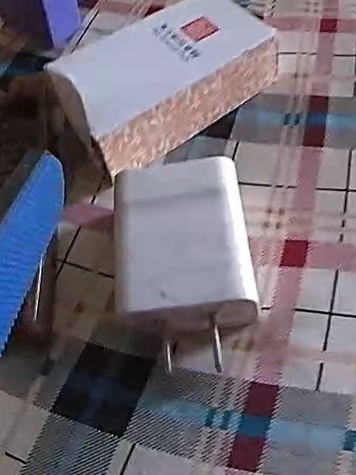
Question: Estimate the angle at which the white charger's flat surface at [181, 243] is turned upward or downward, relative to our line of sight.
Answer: 26 deg up

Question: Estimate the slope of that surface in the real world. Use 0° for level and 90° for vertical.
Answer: 4 deg

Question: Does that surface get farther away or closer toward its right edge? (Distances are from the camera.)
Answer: Closer

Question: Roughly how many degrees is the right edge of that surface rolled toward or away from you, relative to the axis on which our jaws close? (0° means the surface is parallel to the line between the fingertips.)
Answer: 5 deg toward

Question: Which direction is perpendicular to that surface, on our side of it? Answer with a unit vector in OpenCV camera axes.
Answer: [-0.14, -0.44, -0.89]

